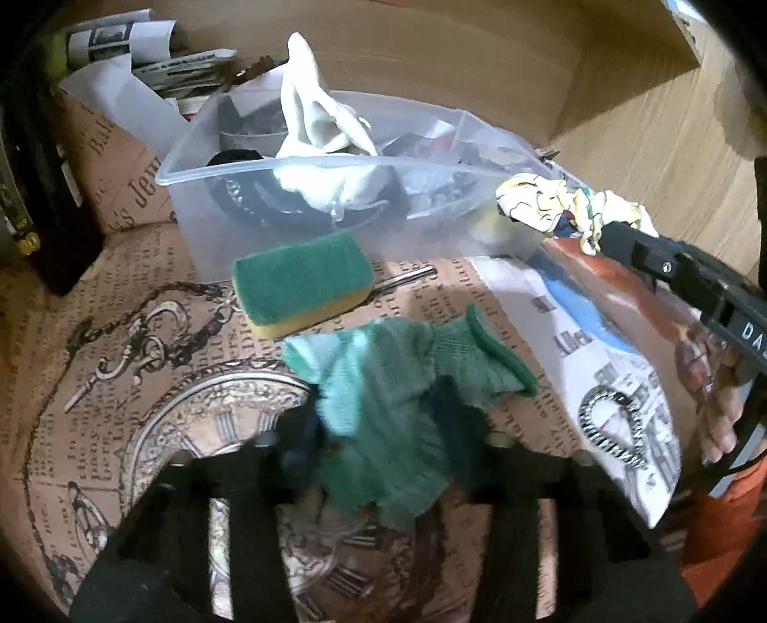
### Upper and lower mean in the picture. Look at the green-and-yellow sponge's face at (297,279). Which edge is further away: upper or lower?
upper

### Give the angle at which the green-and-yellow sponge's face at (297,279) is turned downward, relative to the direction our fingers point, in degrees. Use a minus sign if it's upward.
-39

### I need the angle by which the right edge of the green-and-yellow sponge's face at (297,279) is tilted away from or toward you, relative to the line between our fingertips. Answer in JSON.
{"direction": "away", "degrees": 15}

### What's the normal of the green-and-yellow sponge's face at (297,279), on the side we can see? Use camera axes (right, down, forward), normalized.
x=0.28, y=-0.38, z=-0.89

